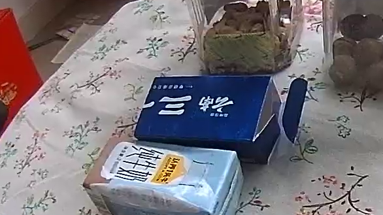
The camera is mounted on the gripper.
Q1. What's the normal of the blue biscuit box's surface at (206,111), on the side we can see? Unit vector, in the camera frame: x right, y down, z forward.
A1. [-0.36, -0.60, -0.71]

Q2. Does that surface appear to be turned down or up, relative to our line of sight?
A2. up

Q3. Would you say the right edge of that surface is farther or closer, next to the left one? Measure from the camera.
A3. closer

